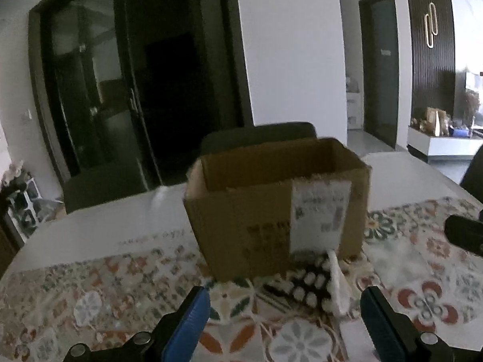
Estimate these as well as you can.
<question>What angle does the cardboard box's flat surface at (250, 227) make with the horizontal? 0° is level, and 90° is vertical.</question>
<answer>89°</answer>
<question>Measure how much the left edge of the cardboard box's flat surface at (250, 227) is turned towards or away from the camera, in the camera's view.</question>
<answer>5° towards</answer>
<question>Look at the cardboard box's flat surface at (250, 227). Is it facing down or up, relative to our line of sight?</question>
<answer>Down</answer>
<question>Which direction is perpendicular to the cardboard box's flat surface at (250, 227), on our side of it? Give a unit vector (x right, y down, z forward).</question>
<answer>x=0.02, y=0.44, z=-0.90</answer>
